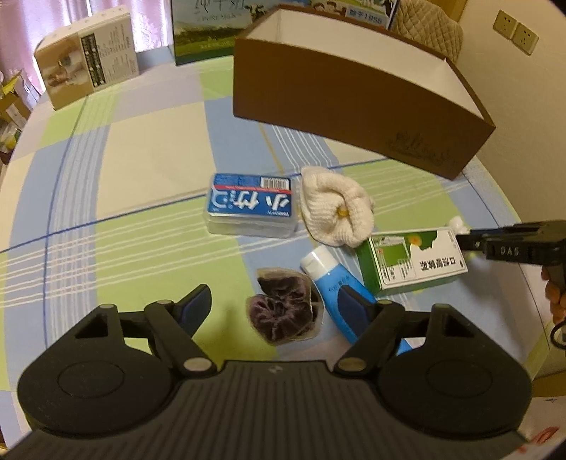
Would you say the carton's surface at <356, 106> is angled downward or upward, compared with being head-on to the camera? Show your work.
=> Normal (right, down, forward): (-0.21, 0.84, -0.49)
Result: Down.
